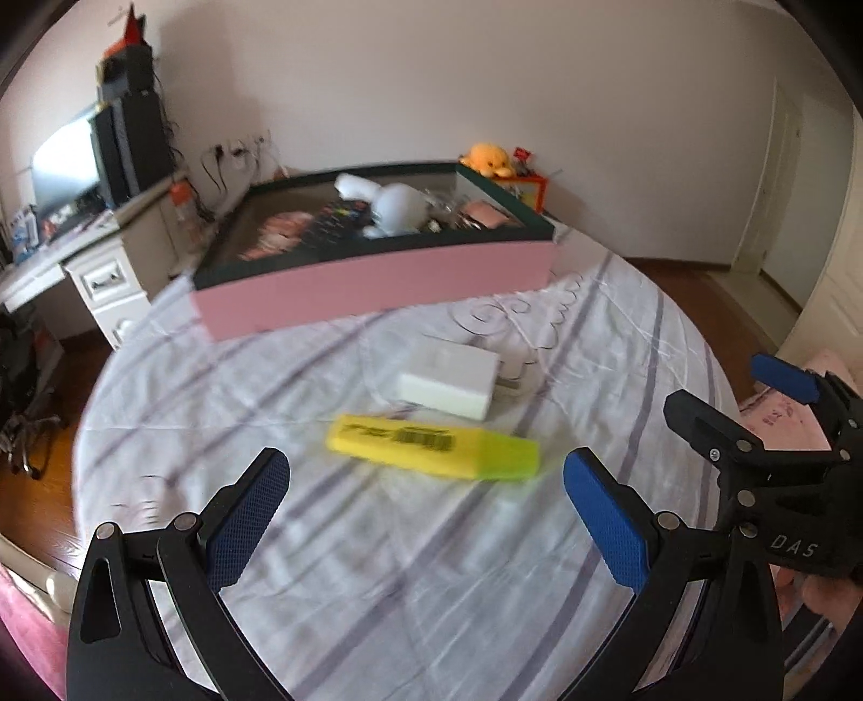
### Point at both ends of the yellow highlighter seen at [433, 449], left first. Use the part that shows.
[328, 428] and [539, 463]

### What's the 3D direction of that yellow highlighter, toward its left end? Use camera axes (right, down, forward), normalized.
x=-0.98, y=-0.13, z=0.14

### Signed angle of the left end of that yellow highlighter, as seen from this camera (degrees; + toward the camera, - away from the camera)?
-6

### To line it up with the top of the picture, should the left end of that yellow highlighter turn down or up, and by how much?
turn it 9 deg down

